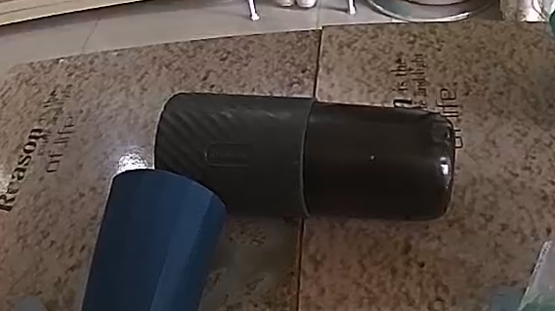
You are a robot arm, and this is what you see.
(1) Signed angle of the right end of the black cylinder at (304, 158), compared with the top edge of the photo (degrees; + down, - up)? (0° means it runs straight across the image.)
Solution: 8
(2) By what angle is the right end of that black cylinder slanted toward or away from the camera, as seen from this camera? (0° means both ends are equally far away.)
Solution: Toward the camera by 7°
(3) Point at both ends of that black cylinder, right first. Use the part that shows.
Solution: (452, 180) and (155, 139)
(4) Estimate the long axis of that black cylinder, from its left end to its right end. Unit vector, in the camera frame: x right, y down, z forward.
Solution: [0.98, 0.14, -0.15]
